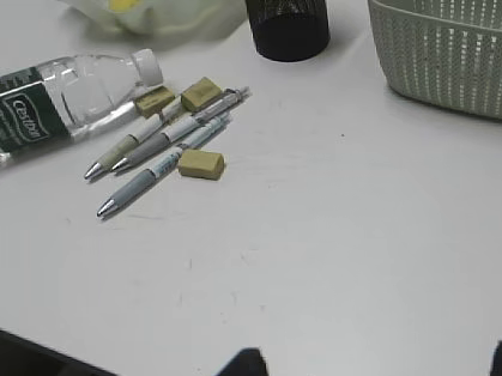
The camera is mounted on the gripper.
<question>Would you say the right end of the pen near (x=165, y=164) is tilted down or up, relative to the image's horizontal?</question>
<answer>up</answer>
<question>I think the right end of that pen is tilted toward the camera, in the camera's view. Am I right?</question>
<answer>no</answer>
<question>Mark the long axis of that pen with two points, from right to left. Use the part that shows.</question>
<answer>(x=227, y=113) and (x=99, y=217)</answer>
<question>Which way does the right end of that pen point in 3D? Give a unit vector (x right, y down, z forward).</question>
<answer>x=0.64, y=-0.61, z=0.46</answer>
